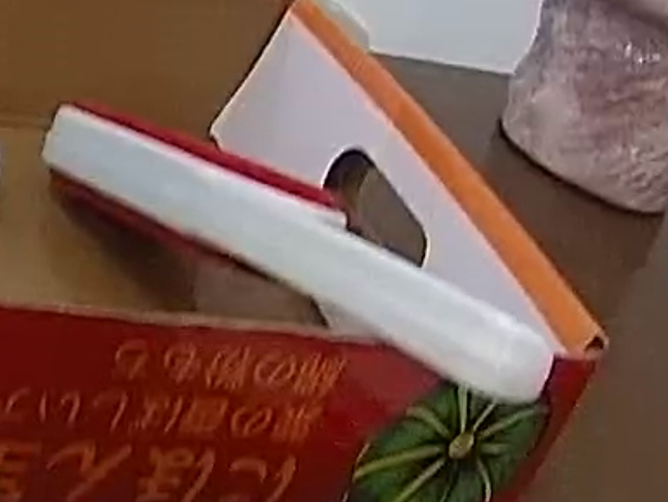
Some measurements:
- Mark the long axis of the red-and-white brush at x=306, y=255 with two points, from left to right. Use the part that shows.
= x=49, y=128 and x=554, y=390
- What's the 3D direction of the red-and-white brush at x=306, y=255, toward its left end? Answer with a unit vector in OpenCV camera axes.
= x=-0.61, y=-0.28, z=0.74
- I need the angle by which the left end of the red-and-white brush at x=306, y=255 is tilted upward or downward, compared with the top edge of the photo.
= upward by 27°
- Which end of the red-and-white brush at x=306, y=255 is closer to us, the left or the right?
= the right end
